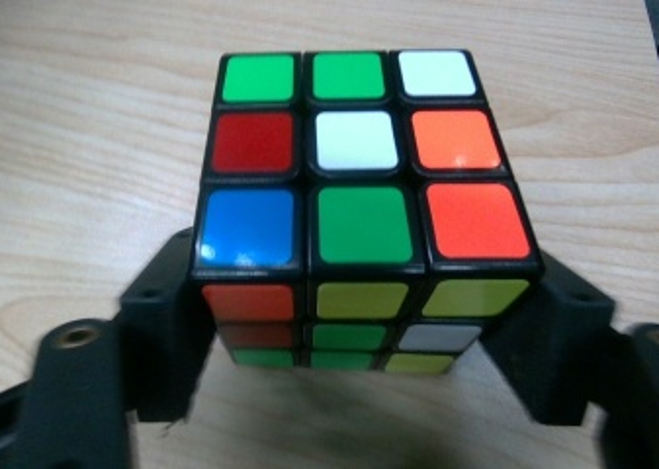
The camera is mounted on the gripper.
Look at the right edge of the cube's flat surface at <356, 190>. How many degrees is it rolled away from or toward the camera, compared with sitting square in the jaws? 2° toward
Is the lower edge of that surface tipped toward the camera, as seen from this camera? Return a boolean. true
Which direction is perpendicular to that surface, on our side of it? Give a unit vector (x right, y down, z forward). [0.04, -0.48, -0.88]
